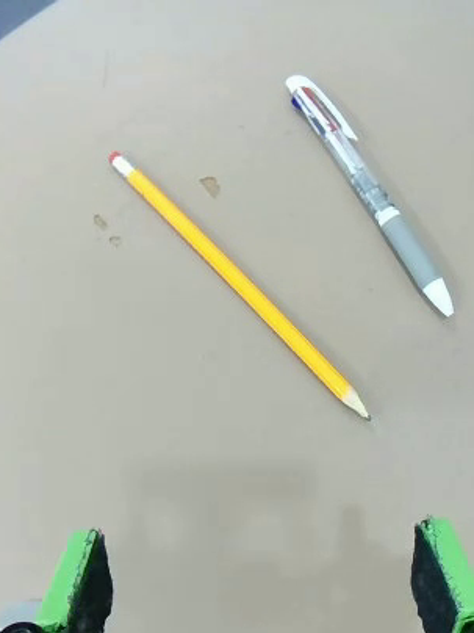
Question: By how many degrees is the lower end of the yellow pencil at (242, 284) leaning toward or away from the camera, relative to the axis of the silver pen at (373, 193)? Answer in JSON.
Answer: {"direction": "away", "degrees": 1}

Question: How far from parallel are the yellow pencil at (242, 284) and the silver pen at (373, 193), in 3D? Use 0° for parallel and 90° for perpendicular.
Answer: 16°.

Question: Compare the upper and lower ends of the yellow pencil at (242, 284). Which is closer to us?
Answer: The lower end.

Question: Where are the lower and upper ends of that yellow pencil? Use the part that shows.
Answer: (369, 418) and (111, 154)

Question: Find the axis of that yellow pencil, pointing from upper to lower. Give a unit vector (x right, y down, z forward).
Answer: x=0.66, y=0.69, z=-0.29

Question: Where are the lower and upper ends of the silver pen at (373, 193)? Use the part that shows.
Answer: (447, 317) and (292, 74)

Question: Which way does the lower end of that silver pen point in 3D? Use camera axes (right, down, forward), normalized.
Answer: x=0.42, y=0.85, z=-0.30

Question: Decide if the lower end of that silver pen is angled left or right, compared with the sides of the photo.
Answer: Right.

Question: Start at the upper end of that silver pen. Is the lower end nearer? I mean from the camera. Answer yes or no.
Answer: Yes.

